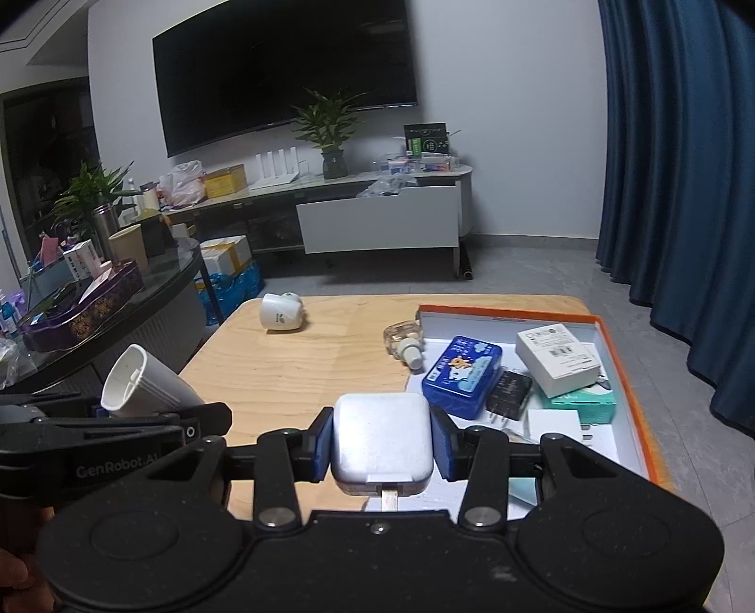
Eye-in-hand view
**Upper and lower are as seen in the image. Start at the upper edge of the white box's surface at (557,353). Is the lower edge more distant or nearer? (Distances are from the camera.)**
nearer

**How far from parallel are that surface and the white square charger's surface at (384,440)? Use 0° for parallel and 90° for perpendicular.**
13°

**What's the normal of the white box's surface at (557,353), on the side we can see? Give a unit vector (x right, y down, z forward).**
[-0.13, -0.85, -0.50]

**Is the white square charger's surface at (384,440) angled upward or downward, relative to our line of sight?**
up

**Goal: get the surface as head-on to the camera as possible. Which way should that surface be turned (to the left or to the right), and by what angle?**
0°

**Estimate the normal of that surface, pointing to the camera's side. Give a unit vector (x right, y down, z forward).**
[-0.02, -0.74, -0.67]

